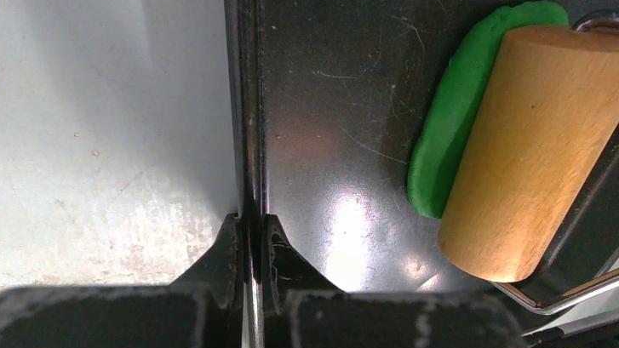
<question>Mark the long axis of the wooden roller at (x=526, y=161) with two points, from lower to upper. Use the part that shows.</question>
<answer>(x=480, y=278) and (x=581, y=27)</answer>
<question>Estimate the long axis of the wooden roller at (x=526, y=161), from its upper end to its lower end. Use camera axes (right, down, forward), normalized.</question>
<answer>[-0.08, 0.89, 0.46]</answer>
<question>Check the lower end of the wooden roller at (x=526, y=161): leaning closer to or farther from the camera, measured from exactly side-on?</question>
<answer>farther from the camera</answer>
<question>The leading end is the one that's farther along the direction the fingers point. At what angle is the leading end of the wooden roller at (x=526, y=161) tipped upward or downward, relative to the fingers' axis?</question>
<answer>upward by 68 deg</answer>
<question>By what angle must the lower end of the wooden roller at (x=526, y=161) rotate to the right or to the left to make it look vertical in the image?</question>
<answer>turn it to the right by 22 deg</answer>
